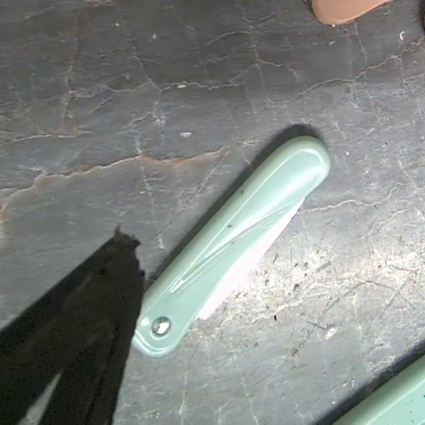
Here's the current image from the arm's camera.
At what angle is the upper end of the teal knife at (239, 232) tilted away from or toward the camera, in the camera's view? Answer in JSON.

{"direction": "toward", "degrees": 19}

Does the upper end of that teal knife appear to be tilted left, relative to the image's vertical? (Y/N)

N

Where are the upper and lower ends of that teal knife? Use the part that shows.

(317, 138) and (139, 352)

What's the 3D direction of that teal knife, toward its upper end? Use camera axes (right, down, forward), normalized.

(0.64, -0.70, -0.32)

